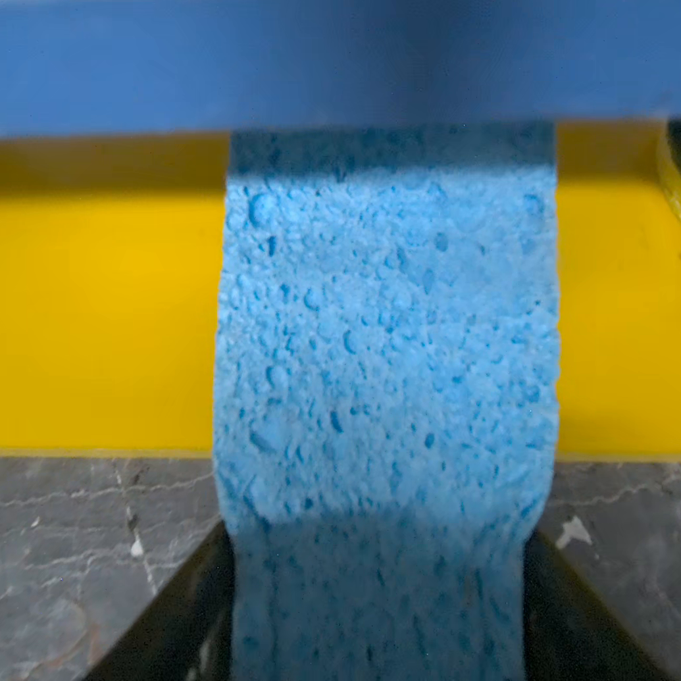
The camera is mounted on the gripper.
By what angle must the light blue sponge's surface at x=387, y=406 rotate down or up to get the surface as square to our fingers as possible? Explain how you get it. Normal (right, down, forward): [-0.15, -0.01, -0.99]
Fingers: [0.06, -0.55, 0.83]
Result: Turn it 34 degrees down.
